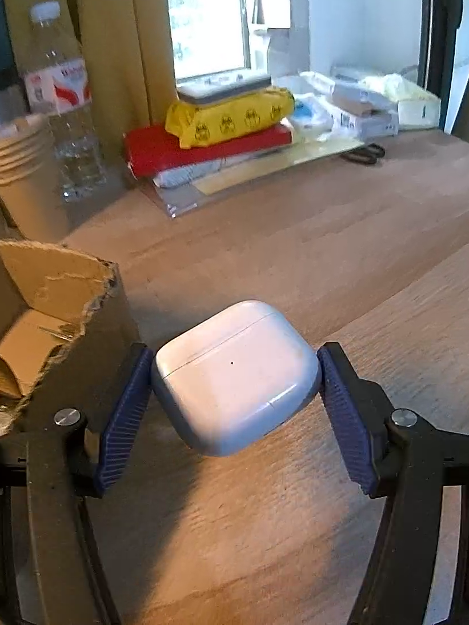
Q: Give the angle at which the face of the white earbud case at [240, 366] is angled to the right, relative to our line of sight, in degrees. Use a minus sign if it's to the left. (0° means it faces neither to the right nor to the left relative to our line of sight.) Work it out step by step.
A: Normal (right, down, forward): (-0.05, -0.55, -0.83)
Result: -2
